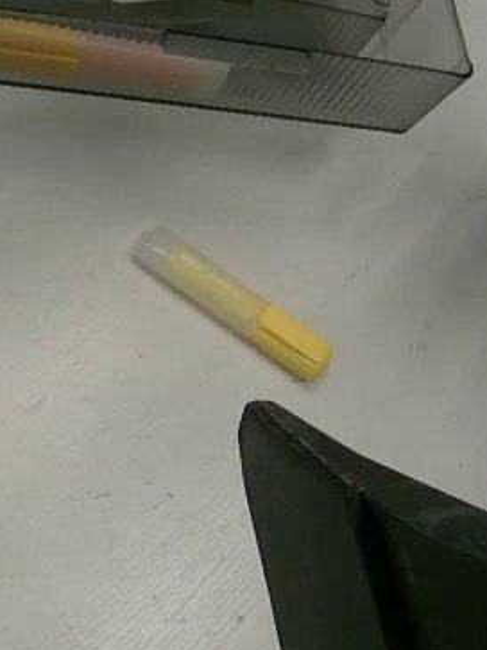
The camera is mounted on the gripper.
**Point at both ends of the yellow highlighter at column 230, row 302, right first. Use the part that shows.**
column 326, row 371 and column 138, row 237

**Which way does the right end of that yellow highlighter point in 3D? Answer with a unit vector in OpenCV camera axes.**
(0.80, 0.59, 0.07)

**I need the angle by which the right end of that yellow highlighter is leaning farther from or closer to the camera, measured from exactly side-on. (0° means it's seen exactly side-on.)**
farther from the camera by 2 deg

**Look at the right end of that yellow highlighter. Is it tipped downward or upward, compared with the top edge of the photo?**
downward

